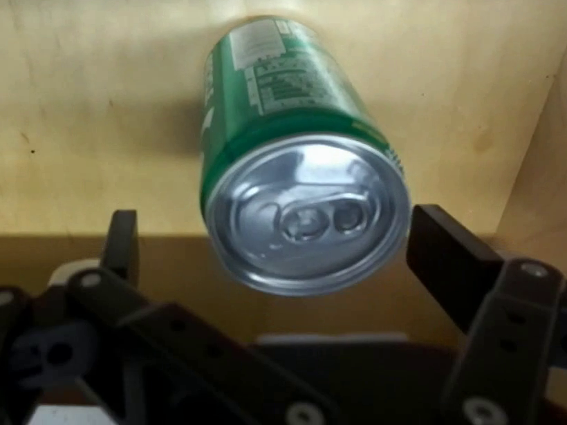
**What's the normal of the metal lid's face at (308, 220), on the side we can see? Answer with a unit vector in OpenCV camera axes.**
(0.12, 0.56, -0.82)

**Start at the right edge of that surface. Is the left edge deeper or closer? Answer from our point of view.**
closer

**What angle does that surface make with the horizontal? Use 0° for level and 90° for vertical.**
4°

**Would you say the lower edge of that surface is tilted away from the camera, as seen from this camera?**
yes

